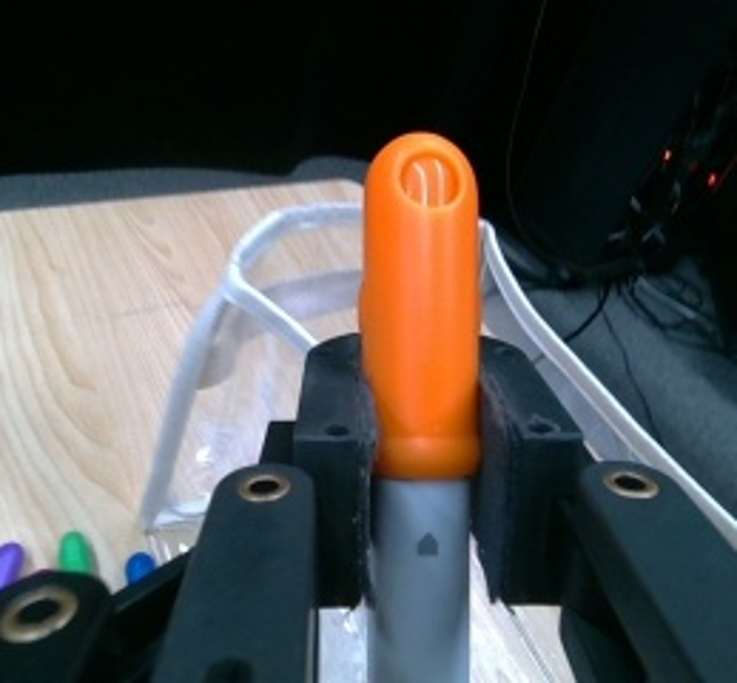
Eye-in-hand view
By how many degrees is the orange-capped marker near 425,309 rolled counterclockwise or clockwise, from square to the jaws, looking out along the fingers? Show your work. Ends: upper 420,134; lower 428,479
Axis, lower to upper (right, down, forward): (-0.02, -1.00, 0.01)
Fingers: (-0.02, -0.29, 0.96)
Result: counterclockwise by 2°
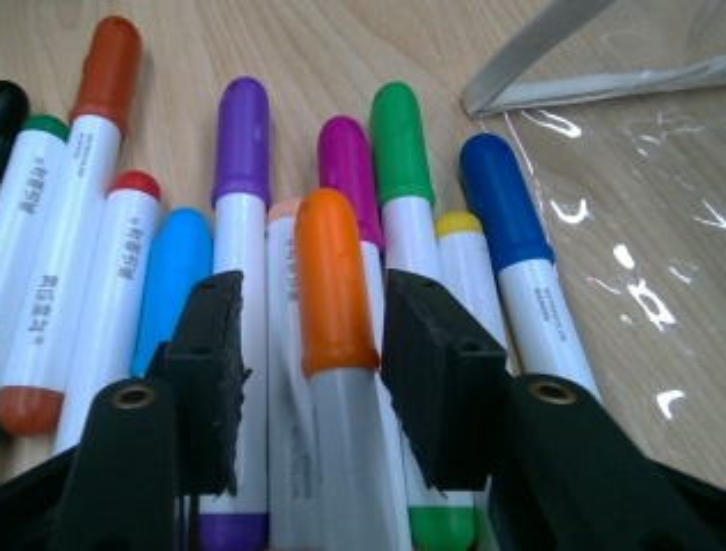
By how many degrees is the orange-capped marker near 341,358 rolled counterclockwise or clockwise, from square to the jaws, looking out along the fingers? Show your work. Ends: upper 325,188; lower 358,549
Axis, lower to upper (right, down, forward): (-0.11, -0.91, 0.39)
Fingers: (-0.17, -0.29, 0.94)
Result: counterclockwise by 3°
